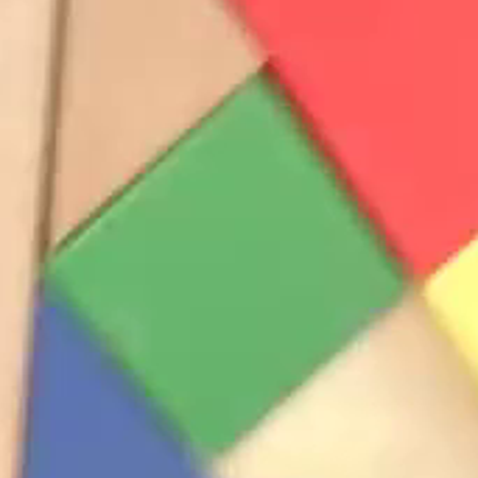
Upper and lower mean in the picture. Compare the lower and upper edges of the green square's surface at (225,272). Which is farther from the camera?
lower
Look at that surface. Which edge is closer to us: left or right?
left
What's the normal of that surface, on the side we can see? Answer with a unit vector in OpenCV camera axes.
x=0.34, y=0.22, z=-0.92
